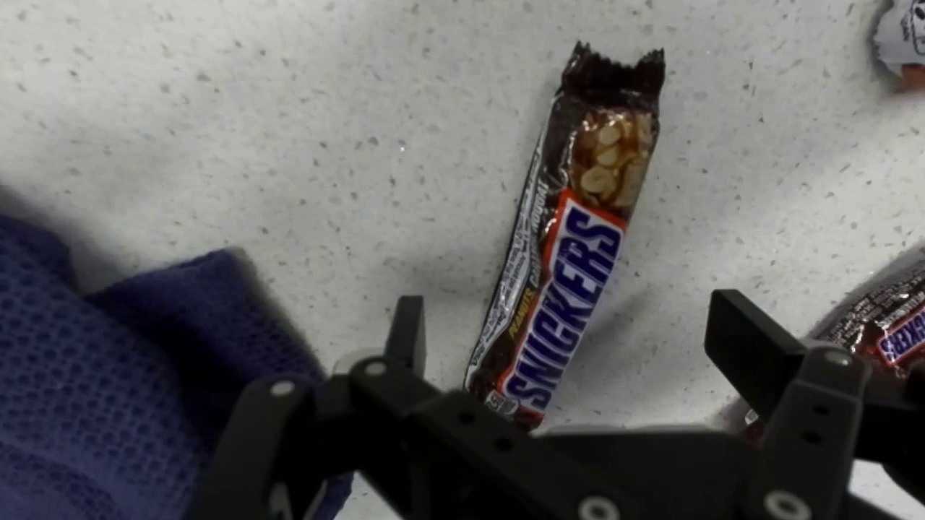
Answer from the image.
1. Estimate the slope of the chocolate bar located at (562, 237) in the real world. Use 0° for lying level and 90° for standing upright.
3 degrees
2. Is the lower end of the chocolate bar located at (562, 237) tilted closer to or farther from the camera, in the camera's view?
farther from the camera
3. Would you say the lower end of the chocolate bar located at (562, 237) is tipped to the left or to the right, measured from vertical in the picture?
to the left
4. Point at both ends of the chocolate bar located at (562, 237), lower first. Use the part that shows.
(496, 417) and (634, 43)
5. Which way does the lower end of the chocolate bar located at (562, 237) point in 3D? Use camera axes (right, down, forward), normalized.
[-0.25, 0.87, 0.43]
